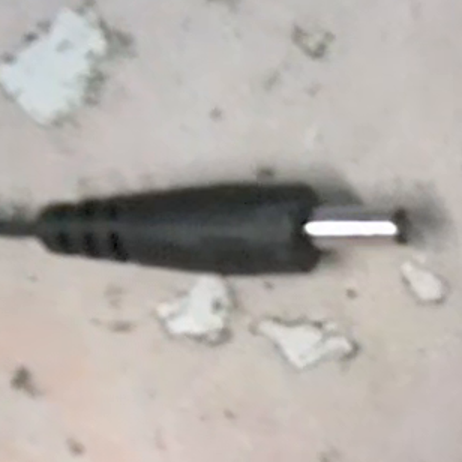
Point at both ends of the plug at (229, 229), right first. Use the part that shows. (404, 227) and (35, 231)
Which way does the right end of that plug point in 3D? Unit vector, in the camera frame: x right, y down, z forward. x=0.92, y=-0.03, z=-0.38
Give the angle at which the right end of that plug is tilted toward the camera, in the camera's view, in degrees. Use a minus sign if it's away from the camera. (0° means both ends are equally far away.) 23
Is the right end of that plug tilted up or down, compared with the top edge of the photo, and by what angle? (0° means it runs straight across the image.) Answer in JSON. {"direction": "up", "degrees": 1}
